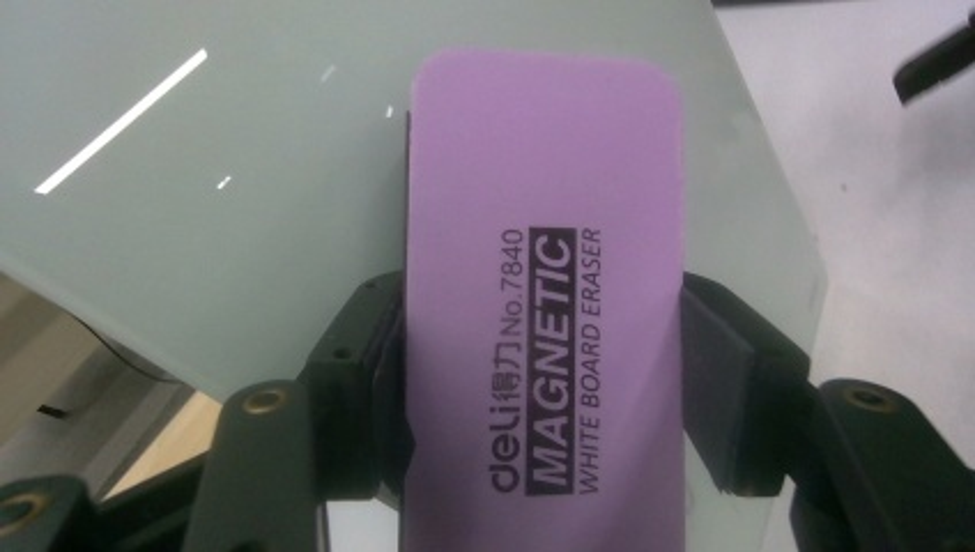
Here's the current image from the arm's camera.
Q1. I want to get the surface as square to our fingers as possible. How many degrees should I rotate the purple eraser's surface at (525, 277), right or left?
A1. Turn it 6 degrees left.

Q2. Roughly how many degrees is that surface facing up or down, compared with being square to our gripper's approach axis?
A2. 22 degrees up.

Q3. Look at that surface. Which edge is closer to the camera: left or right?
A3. Left.

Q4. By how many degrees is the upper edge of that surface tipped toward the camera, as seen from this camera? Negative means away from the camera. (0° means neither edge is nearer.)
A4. -4

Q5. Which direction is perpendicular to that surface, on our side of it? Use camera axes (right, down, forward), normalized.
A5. x=0.10, y=-0.07, z=-0.99

